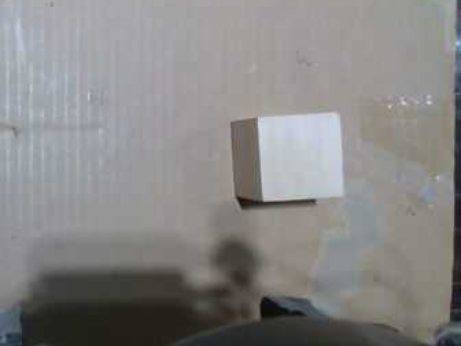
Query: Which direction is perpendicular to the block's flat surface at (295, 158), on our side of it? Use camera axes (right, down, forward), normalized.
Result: x=0.30, y=0.02, z=-0.95
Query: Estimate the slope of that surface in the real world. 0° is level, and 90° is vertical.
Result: 0 deg
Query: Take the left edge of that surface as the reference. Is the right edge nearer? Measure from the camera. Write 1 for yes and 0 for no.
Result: 0
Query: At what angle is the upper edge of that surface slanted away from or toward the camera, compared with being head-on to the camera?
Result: 0 deg
